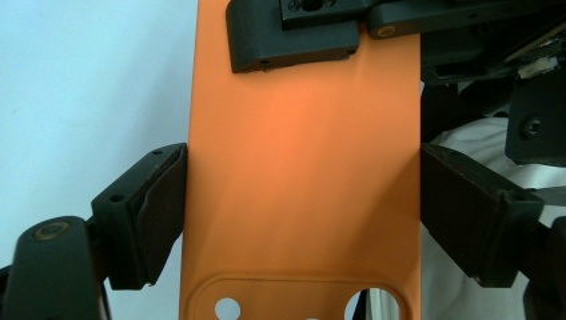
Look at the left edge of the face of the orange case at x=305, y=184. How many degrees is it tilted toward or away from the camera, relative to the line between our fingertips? 1° toward.
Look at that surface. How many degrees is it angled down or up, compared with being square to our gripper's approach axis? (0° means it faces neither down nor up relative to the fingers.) 25° up.
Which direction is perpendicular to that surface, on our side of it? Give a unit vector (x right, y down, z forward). [0.02, -0.12, -0.99]
